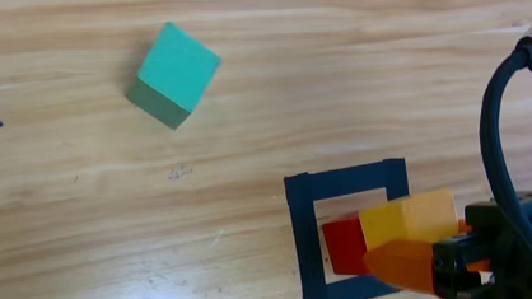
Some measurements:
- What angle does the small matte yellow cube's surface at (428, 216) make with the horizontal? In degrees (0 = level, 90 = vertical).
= 1 degree
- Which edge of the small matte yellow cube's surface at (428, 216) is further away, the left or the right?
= the right edge
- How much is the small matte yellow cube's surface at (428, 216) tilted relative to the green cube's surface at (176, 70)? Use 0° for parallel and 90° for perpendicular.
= 2 degrees
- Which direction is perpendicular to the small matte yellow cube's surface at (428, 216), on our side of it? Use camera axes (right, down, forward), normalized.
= [0.43, -0.21, -0.88]
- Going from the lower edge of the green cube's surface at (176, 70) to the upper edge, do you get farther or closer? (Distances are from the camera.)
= farther
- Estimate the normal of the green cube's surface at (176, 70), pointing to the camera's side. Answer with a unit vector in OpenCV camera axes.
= [0.40, -0.21, -0.89]
